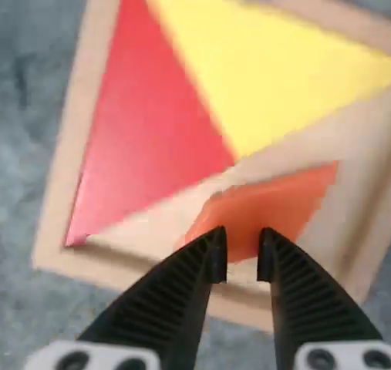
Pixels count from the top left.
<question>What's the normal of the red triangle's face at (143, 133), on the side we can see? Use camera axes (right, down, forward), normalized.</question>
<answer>(-0.10, 0.27, -0.96)</answer>
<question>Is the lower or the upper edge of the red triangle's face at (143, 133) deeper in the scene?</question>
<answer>The lower edge.</answer>
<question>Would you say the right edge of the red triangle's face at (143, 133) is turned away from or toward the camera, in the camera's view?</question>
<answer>Toward the camera.</answer>
